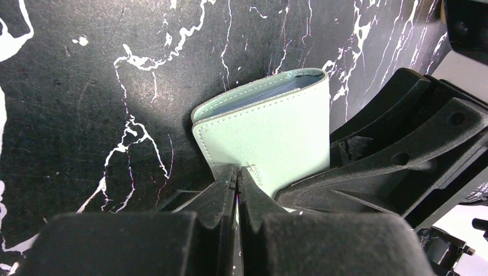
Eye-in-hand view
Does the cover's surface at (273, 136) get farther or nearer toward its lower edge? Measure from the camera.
farther
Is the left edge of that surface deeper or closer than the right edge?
closer
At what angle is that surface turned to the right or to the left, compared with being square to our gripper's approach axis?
right by 14°
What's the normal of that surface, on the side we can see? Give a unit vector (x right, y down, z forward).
(0.26, 0.58, -0.77)
